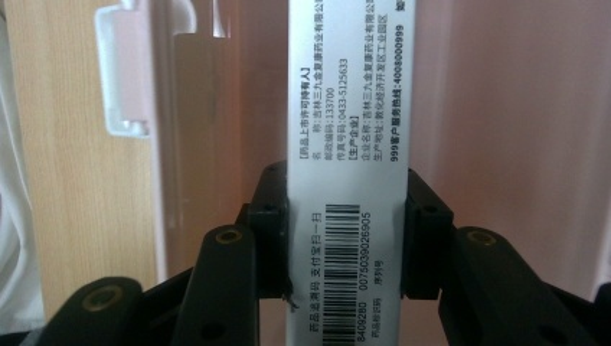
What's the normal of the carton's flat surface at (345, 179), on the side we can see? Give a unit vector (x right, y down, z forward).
(-0.01, 0.15, -0.99)
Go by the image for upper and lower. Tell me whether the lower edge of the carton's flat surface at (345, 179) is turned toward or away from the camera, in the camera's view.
away from the camera
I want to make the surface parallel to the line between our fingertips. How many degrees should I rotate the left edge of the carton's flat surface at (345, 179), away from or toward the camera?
turn it toward the camera by 1 degree
